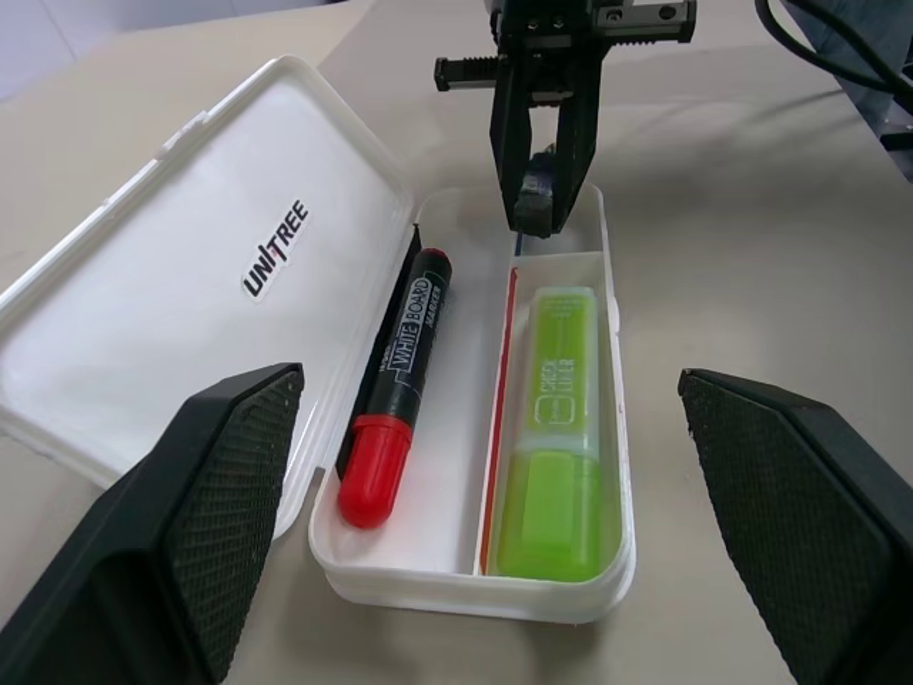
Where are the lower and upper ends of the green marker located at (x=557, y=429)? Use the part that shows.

(x=543, y=580) and (x=569, y=286)

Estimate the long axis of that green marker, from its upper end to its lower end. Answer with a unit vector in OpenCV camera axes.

(-0.19, 0.70, -0.68)

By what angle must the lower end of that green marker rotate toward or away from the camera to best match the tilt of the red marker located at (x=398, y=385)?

turn it away from the camera by 2°

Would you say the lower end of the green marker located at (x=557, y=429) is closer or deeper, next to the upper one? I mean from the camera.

closer

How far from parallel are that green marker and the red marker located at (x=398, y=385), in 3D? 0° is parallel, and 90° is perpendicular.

2°

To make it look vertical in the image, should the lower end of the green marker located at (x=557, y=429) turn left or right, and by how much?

turn it right by 5°

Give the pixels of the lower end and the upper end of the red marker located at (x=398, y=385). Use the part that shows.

(x=356, y=526) and (x=437, y=250)

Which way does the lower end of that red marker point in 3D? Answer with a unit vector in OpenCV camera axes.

(-0.16, 0.73, -0.67)

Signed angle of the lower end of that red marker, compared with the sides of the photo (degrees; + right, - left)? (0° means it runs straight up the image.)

-16

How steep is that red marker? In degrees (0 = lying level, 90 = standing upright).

2°

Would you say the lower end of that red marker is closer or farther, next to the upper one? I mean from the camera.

closer

